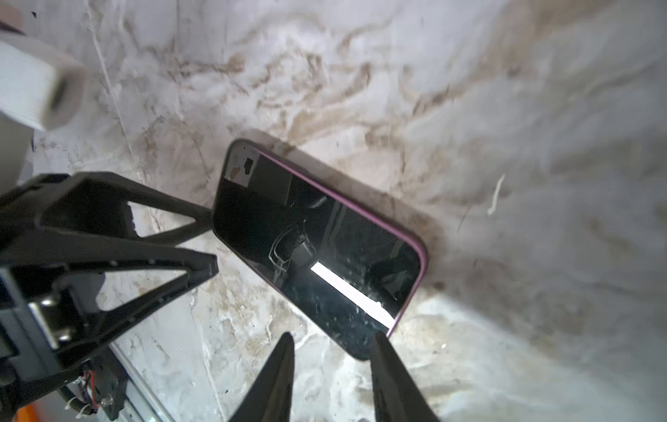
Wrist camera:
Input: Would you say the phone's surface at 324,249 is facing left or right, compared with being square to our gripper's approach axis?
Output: Left
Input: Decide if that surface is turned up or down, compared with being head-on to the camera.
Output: Down
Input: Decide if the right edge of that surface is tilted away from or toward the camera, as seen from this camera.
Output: Toward
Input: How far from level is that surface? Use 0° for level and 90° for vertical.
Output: 1 degree
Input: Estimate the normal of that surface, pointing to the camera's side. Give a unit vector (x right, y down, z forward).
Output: x=-0.44, y=0.09, z=-0.89
